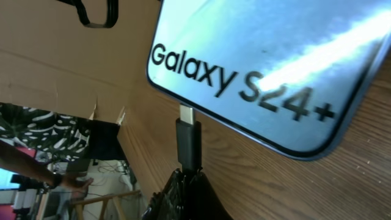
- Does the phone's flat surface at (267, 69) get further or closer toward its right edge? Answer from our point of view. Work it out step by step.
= Normal (right, down, forward): x=-0.62, y=0.00, z=-0.79
Result: closer
